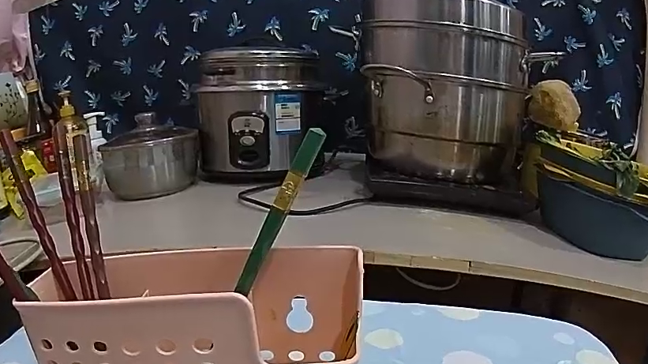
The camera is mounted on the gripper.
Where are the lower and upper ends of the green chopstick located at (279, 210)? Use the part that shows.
(240, 294) and (319, 128)
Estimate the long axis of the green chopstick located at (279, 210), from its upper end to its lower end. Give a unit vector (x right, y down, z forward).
(-0.44, 0.88, 0.18)
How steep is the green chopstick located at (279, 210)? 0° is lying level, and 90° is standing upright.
63°
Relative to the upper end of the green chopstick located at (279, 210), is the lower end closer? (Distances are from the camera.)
no
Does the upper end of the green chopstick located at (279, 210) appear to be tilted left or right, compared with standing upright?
right
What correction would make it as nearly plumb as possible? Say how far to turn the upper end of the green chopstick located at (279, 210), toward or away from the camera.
turn it 2° away from the camera
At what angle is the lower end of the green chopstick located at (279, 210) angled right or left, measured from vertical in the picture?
26° left
